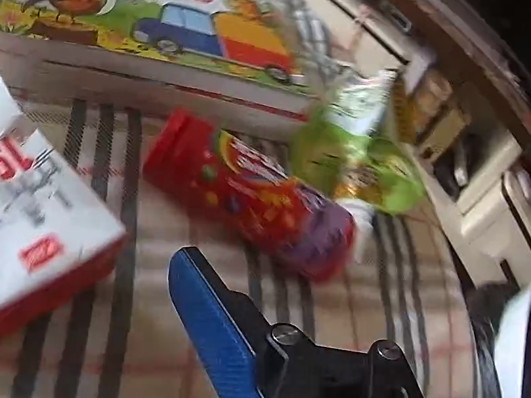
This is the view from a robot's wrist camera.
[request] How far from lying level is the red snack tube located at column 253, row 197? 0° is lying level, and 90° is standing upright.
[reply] 2°
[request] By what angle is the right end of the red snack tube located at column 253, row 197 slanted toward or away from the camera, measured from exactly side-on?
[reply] Away from the camera by 9°
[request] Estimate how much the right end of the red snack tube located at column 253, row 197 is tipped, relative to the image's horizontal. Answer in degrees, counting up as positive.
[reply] -33
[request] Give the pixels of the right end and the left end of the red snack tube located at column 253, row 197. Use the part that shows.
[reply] column 346, row 260 and column 157, row 137
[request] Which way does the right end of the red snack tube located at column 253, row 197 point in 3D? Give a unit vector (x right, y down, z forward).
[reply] [0.84, 0.52, 0.18]
